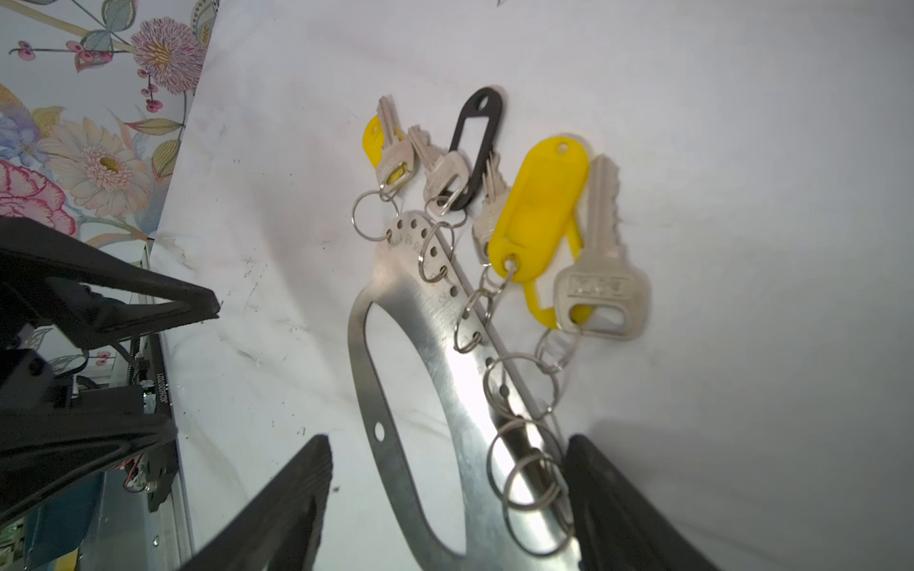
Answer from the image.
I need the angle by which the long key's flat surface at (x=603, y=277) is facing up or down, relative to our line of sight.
6° up
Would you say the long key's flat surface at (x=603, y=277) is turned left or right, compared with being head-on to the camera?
left
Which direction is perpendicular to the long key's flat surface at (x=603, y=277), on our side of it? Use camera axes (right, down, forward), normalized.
x=-0.57, y=-0.08, z=-0.81
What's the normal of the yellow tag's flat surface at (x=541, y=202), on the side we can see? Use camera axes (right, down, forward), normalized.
x=-0.53, y=-0.12, z=-0.84
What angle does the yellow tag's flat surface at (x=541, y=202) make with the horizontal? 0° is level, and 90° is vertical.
4°
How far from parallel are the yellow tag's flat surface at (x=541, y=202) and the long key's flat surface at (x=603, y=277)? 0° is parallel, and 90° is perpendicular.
4°
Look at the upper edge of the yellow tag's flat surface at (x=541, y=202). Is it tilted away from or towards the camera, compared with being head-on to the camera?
away
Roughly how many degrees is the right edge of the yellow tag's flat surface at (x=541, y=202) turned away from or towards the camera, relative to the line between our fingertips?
34° towards
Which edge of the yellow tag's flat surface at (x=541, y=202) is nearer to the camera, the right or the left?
right
